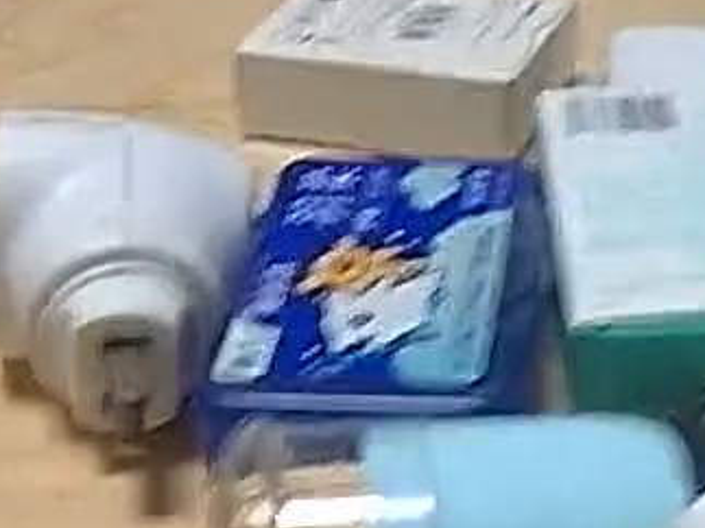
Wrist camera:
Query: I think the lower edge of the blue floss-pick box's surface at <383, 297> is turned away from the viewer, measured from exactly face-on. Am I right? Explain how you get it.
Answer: Normal (right, down, forward): (-0.06, -0.84, -0.54)
Result: nope
